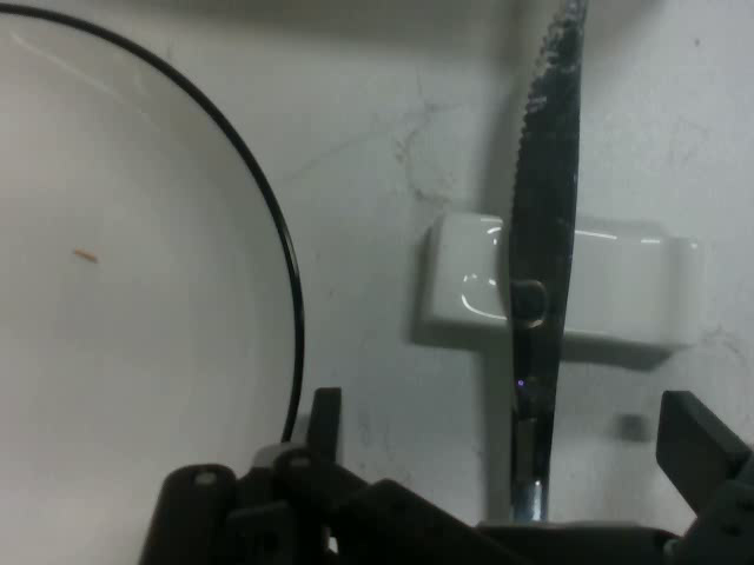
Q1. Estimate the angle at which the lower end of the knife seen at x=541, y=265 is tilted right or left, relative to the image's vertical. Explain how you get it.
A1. Ends: lower x=528, y=522; upper x=557, y=0
Result: Left by 3 degrees.

